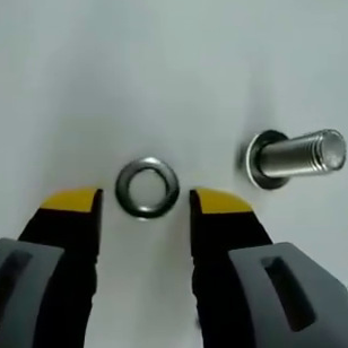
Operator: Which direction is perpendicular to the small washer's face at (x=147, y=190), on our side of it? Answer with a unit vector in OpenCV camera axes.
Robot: (0.16, 0.03, -0.99)
